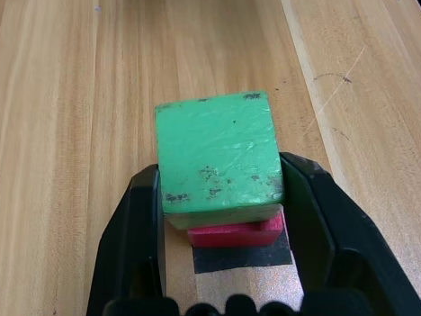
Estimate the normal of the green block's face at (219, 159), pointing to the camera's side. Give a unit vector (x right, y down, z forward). [-0.01, -0.30, -0.96]
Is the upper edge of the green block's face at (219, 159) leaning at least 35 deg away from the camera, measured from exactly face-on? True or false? false
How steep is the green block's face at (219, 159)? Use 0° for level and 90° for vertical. 9 deg
